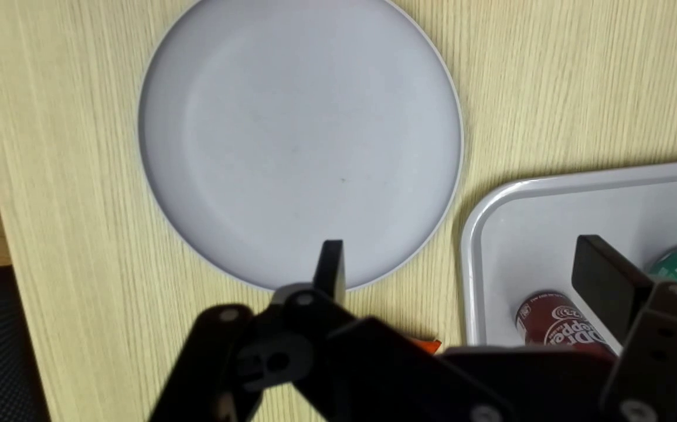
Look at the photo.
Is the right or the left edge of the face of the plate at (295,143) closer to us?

the right edge

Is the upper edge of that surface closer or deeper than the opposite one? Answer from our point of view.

closer

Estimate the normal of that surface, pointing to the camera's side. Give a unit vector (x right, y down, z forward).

(-0.09, 0.29, -0.95)

